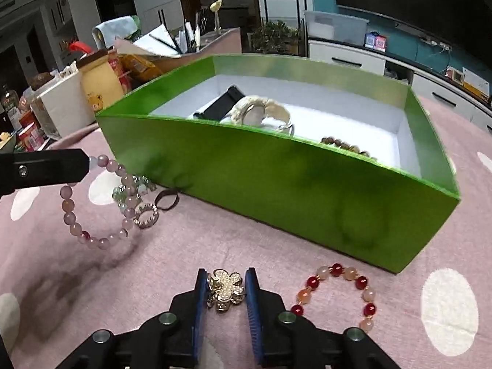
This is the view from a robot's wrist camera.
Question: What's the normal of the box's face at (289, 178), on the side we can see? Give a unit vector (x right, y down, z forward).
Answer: x=-0.46, y=0.63, z=-0.62

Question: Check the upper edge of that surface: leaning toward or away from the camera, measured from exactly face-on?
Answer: Toward the camera.

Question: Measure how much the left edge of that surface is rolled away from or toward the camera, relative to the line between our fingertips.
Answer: 30 degrees away from the camera.

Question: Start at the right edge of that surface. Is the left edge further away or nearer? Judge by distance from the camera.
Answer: Further away.

